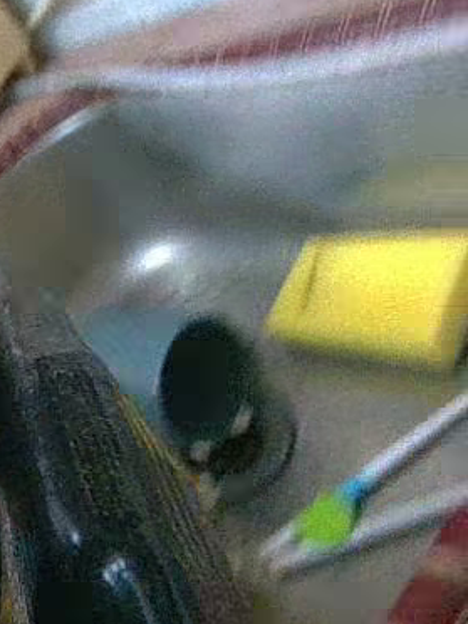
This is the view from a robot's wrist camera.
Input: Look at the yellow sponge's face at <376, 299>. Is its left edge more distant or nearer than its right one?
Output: More distant.
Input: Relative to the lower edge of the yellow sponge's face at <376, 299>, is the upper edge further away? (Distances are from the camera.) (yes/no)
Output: Yes.
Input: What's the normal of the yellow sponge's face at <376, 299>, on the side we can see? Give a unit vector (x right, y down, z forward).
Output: x=-0.60, y=-0.40, z=-0.70
